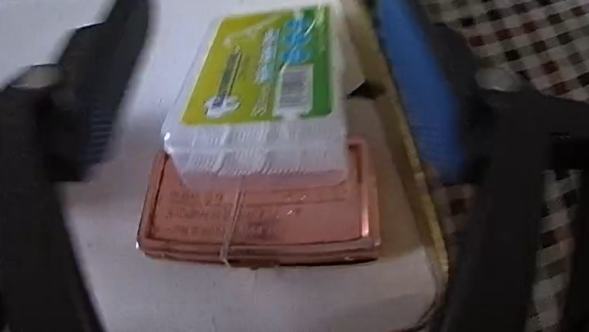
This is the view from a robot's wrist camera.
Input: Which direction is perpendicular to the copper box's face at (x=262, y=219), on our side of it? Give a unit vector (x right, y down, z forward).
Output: (-0.20, -0.36, -0.91)
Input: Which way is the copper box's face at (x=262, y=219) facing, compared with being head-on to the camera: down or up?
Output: Up
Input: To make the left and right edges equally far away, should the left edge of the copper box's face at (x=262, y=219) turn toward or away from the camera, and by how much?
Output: Turn it 15 degrees toward the camera
